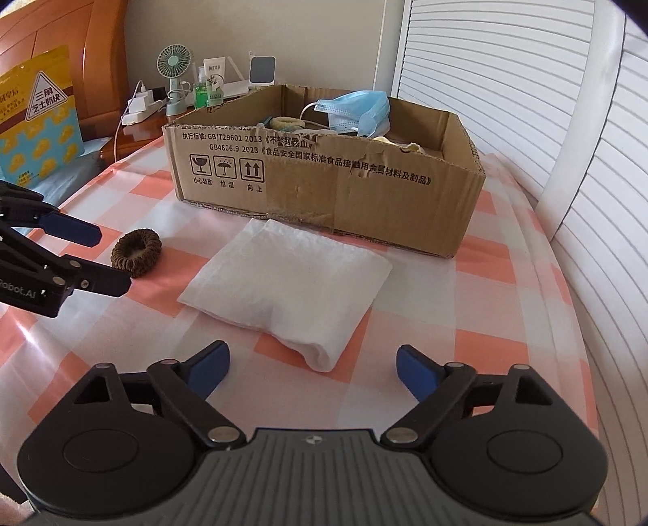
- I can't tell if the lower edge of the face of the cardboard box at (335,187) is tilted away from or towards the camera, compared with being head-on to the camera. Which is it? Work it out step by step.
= Normal (right, down, forward): x=-0.28, y=0.63, z=-0.72
Result: away
